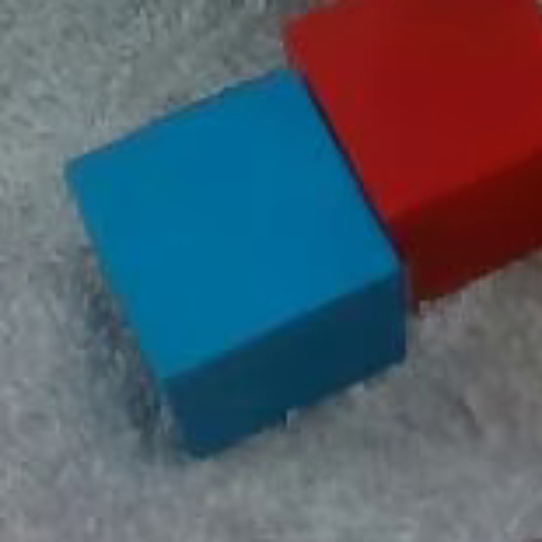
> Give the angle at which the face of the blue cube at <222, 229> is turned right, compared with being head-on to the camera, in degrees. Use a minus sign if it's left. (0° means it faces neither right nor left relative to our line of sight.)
-7
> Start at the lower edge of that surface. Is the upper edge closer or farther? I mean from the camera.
Farther
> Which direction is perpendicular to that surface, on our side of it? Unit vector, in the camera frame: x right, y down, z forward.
(-0.10, -0.38, -0.92)
